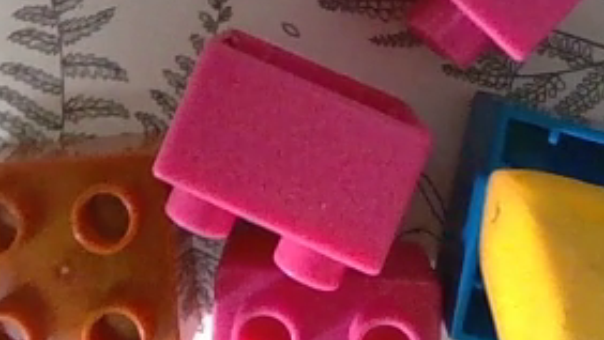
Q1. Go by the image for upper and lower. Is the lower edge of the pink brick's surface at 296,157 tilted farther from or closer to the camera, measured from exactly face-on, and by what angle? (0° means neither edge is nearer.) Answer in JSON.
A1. {"direction": "farther", "degrees": 11}

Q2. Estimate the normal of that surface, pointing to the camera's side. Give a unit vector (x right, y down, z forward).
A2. x=-0.03, y=0.20, z=-0.98

